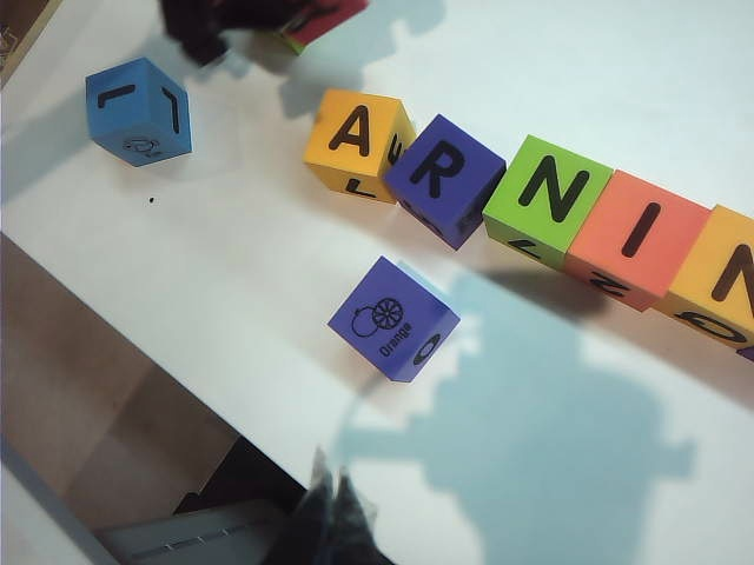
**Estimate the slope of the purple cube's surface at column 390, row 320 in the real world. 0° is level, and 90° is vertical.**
2°

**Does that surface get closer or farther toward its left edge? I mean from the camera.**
farther

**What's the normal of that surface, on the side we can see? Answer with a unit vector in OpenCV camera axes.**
x=-0.24, y=-0.16, z=-0.96

